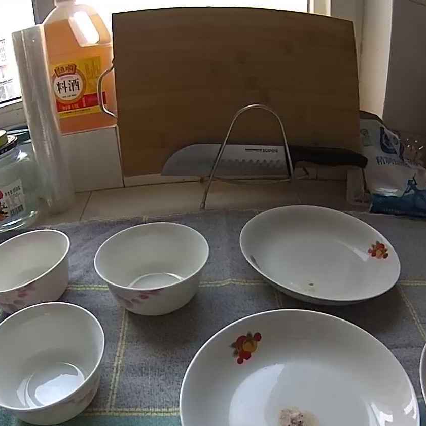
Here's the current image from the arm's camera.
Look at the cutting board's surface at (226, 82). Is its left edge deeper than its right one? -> no
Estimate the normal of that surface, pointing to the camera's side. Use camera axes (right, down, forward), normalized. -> (0.13, 0.16, -0.98)
